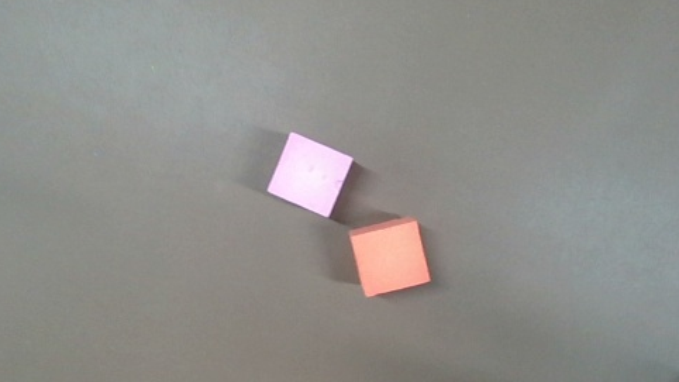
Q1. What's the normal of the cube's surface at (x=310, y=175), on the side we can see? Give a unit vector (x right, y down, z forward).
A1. (0.00, 0.02, -1.00)

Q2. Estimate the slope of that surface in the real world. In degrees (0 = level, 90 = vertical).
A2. 1°

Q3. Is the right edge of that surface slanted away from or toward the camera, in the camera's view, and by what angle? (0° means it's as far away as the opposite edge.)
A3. 3° toward

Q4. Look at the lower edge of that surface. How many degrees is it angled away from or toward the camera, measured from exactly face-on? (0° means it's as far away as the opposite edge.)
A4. 0°

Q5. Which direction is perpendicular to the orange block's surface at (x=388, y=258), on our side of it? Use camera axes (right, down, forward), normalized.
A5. (0.01, 0.01, -1.00)

